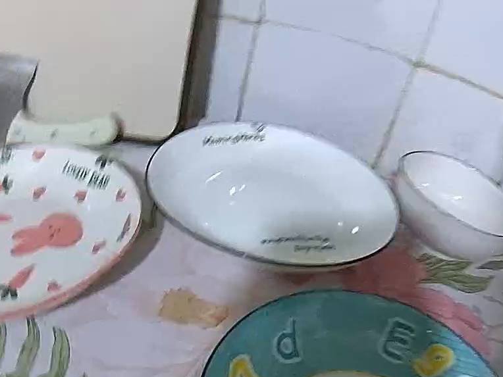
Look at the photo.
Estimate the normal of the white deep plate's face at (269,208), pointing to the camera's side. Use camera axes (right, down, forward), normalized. (0.19, -0.82, -0.54)
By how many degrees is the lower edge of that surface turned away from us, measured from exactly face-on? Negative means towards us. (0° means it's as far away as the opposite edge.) -55
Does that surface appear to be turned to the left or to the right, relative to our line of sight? right
